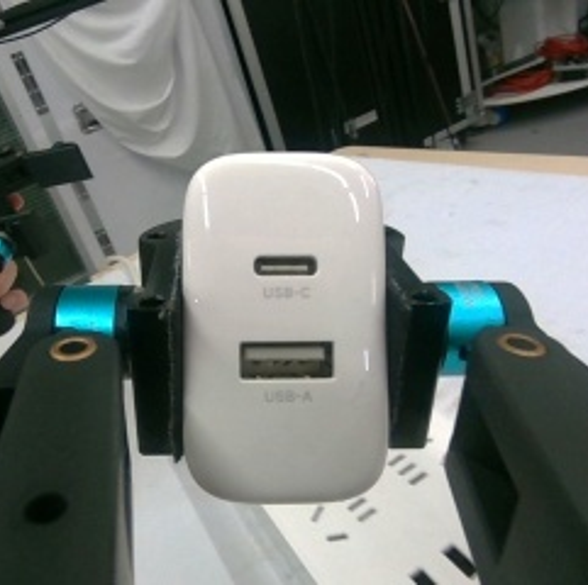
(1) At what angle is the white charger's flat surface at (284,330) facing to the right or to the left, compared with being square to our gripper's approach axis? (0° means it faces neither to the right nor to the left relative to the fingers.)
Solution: left by 2 degrees
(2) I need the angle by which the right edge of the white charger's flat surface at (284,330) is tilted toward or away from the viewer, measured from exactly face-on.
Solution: away by 5 degrees
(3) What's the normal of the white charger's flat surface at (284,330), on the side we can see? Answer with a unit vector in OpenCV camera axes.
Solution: x=0.10, y=-0.06, z=-0.99
